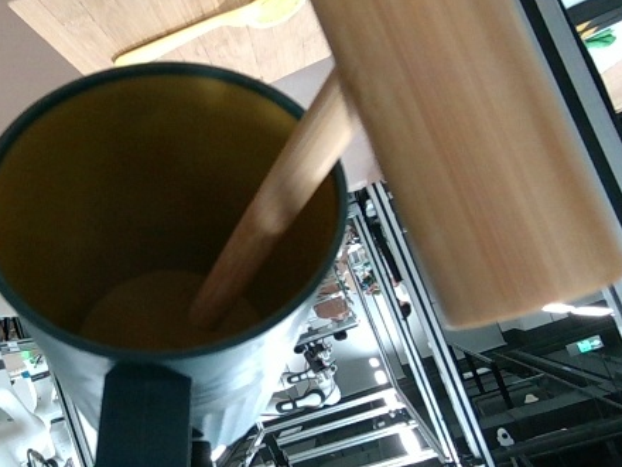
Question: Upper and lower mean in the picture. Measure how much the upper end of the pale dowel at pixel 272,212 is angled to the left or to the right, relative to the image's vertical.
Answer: 34 degrees to the right

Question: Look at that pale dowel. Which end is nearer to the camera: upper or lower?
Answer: the upper end

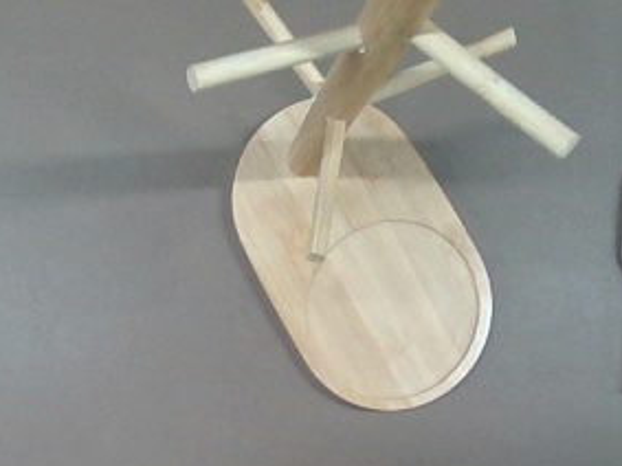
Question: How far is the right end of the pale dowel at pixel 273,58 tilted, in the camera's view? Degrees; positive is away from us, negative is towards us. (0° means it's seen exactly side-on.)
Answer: 32

